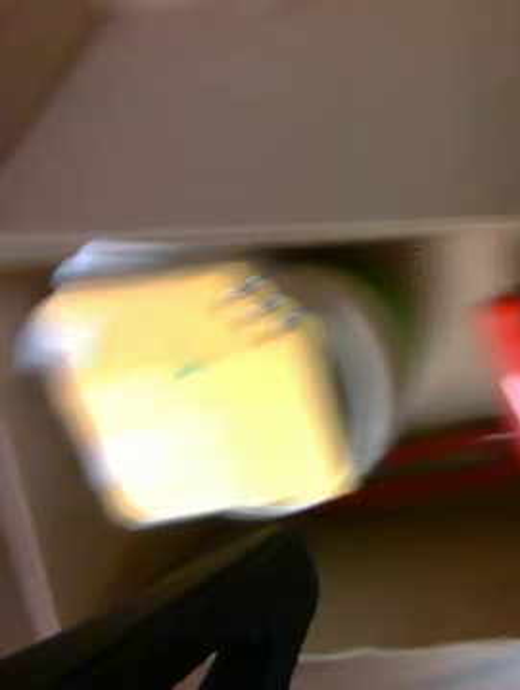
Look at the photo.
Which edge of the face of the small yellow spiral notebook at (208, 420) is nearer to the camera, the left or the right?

Right.

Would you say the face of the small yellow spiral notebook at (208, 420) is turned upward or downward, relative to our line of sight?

Down.

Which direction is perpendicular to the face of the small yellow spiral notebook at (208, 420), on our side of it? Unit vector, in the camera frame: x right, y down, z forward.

x=-0.49, y=0.15, z=-0.86

